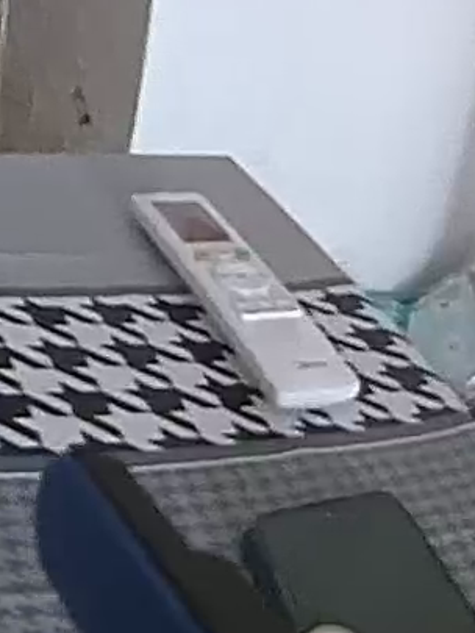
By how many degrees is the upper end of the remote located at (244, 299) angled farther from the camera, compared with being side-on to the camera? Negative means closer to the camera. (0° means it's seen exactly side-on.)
46
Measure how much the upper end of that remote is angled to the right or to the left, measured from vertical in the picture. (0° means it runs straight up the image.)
39° left
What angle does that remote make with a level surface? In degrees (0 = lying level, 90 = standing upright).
0°
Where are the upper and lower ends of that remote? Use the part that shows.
(146, 185) and (335, 417)
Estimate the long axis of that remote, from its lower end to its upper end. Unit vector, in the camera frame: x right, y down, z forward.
[-0.47, -0.55, 0.69]
